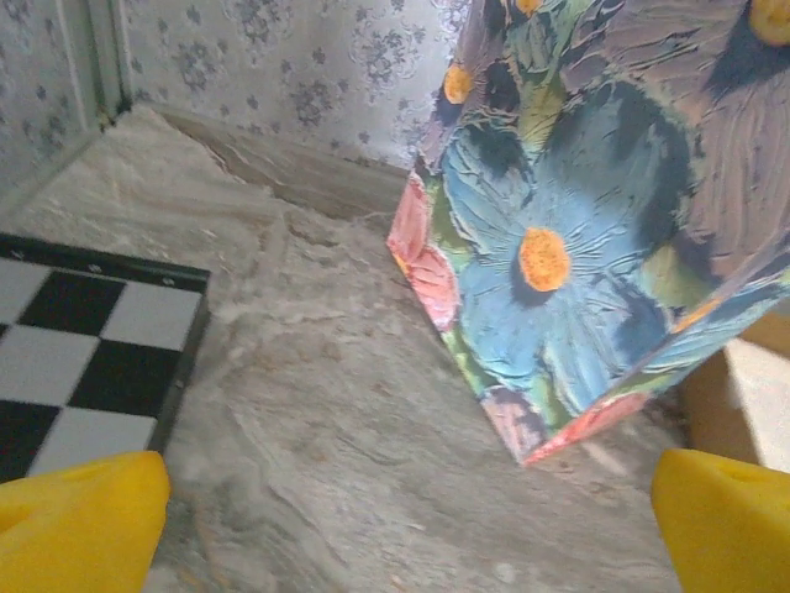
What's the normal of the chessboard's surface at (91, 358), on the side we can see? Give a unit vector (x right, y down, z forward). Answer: x=0.27, y=-0.65, z=-0.71
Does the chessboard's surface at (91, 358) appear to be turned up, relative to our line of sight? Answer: Yes
